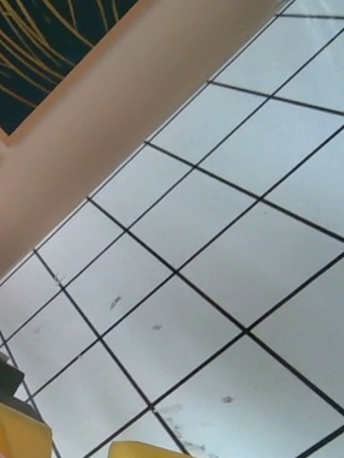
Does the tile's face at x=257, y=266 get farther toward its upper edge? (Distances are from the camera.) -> yes
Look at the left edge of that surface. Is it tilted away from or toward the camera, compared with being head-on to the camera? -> away
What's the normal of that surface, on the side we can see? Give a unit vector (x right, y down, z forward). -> (-0.45, -0.59, -0.67)
